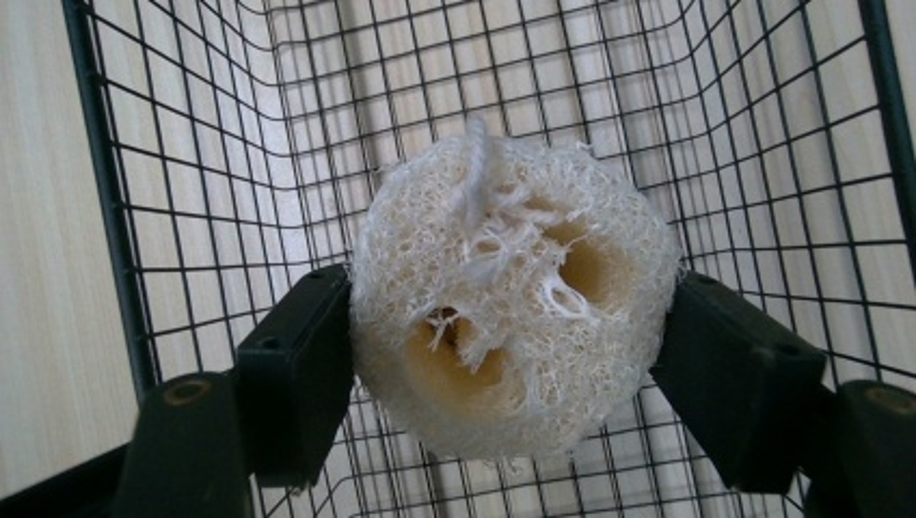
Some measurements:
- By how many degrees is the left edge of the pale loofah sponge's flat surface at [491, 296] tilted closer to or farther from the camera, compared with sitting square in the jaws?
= 2° closer to the camera.
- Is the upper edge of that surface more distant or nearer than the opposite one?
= Nearer.
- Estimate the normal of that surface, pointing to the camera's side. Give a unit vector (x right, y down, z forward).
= x=0.04, y=0.24, z=-0.97
